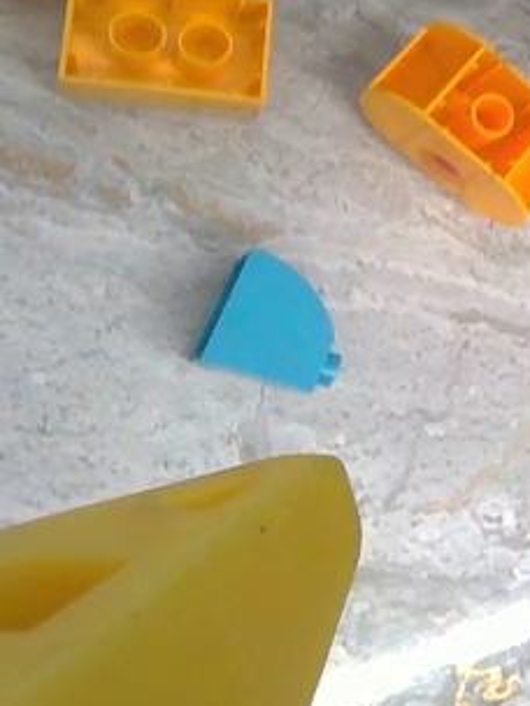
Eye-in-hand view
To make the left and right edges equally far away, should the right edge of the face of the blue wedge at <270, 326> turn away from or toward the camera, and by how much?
Turn it toward the camera by 7 deg
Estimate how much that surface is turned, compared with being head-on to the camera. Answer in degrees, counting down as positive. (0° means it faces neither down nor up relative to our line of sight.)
-2
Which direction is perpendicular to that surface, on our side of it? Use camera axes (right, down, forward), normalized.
[0.12, -0.01, -0.99]
